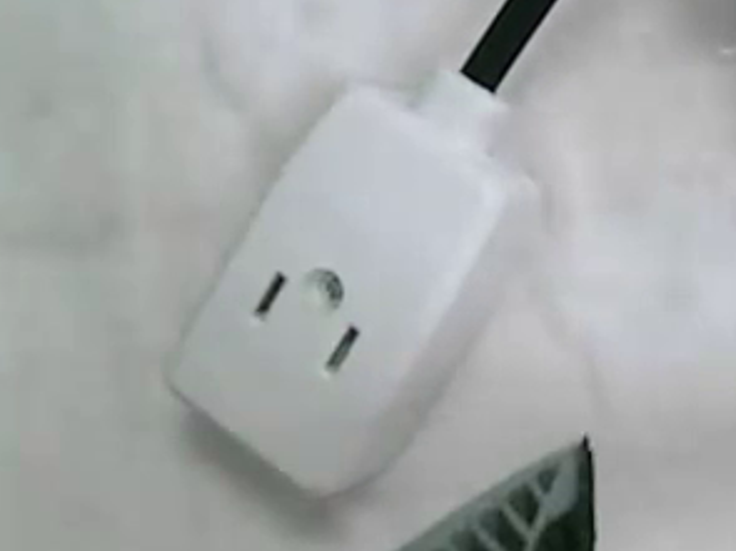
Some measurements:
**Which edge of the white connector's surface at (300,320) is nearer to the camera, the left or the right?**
The right edge.

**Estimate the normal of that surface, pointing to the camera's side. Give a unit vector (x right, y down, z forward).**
[-0.41, 0.08, -0.91]

